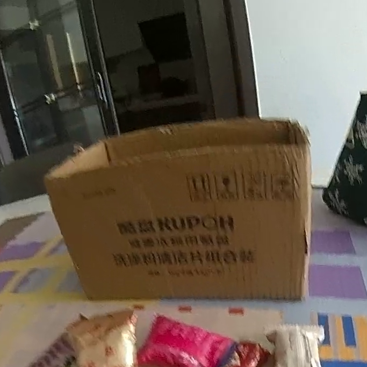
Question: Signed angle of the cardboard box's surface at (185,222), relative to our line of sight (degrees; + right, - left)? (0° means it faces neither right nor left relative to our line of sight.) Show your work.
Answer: Normal (right, down, forward): x=-0.23, y=0.36, z=-0.91
Result: -14

